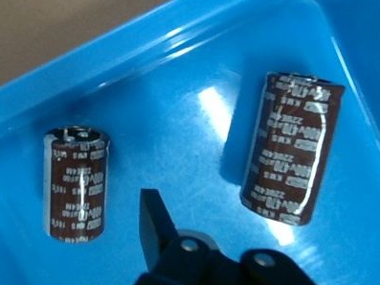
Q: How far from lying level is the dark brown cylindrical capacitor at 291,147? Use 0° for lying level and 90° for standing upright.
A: 1 deg
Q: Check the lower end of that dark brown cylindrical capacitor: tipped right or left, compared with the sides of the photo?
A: Left
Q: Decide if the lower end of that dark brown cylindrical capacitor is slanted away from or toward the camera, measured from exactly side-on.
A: Away from the camera
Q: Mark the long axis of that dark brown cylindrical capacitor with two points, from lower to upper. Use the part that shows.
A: 275,220 and 306,75
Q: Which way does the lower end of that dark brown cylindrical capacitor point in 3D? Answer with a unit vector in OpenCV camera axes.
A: [-0.17, 0.94, 0.30]
